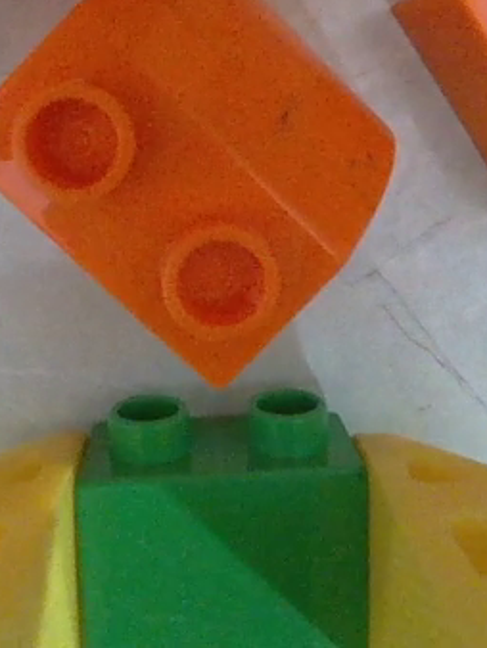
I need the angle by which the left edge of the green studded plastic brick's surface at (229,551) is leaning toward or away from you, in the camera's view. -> 4° toward
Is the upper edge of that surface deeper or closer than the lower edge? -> Closer
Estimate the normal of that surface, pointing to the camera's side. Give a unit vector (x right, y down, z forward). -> [0.08, 0.21, -0.97]
